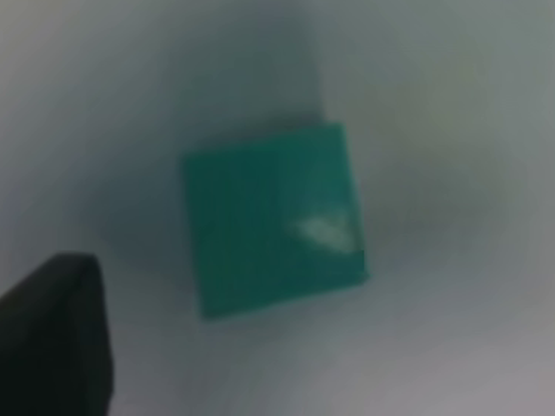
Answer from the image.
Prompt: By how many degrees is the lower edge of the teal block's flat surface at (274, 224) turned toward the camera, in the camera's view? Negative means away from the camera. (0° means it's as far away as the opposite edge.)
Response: 0

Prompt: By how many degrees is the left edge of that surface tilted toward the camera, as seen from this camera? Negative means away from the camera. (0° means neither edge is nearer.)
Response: 0

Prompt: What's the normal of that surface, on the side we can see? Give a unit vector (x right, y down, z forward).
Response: (0.00, -0.01, -1.00)

